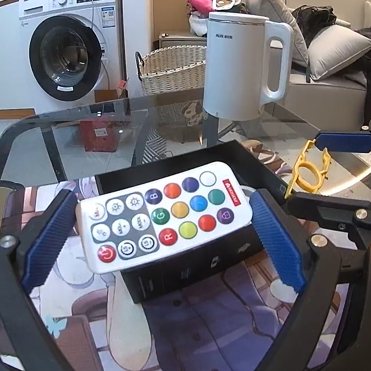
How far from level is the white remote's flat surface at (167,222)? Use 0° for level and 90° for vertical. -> 21 degrees
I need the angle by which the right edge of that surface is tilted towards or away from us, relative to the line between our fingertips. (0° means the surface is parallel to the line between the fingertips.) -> 0 degrees
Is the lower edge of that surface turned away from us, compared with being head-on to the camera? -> no
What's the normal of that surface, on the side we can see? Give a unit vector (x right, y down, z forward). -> [0.09, -0.42, -0.90]
